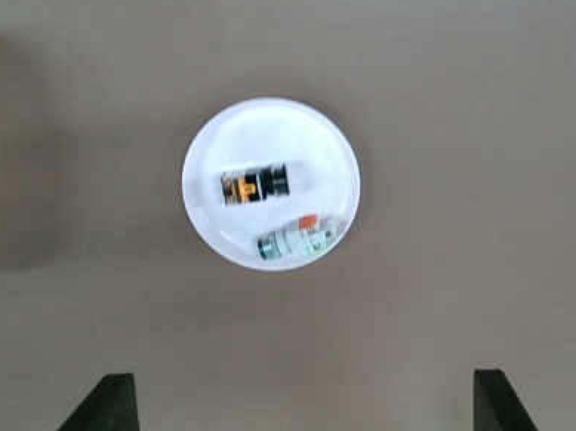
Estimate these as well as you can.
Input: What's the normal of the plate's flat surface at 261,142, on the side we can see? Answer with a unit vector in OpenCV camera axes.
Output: x=-0.07, y=0.33, z=-0.94
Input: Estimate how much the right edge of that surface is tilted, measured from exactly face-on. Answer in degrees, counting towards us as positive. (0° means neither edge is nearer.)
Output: 7
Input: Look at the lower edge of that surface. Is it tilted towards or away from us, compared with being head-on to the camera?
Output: Away.
